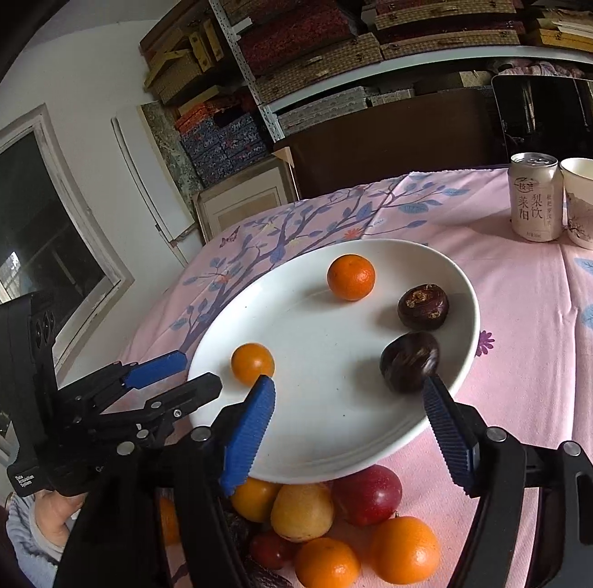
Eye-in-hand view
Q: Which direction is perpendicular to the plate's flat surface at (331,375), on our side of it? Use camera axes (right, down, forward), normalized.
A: [-0.43, -0.75, -0.51]
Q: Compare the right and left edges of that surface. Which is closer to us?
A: The right edge.
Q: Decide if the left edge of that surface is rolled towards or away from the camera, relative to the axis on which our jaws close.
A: Away from the camera.
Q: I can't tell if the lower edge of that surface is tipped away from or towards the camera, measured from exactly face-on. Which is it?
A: Towards the camera.
